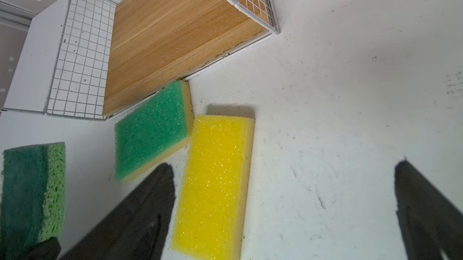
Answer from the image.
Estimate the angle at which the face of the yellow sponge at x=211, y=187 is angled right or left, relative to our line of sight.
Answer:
left by 41 degrees
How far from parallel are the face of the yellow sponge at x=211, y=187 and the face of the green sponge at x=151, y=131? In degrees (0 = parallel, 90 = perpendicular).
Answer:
2 degrees
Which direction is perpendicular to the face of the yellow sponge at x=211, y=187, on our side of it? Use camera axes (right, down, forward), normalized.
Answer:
x=-0.61, y=-0.07, z=-0.79
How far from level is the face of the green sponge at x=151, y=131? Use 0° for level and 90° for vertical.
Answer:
1 degree
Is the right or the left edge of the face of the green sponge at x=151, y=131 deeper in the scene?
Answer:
the left edge
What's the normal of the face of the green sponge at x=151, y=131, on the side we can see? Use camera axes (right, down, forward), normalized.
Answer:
x=-0.62, y=-0.05, z=-0.78
